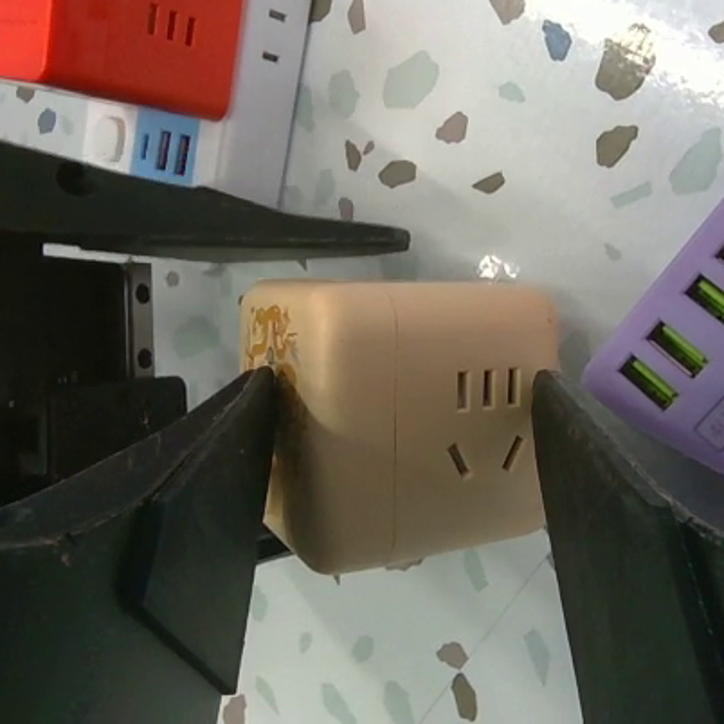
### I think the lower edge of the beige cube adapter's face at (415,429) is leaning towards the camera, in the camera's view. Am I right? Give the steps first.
Normal (right, down, forward): (0.42, 0.16, -0.89)
Result: no

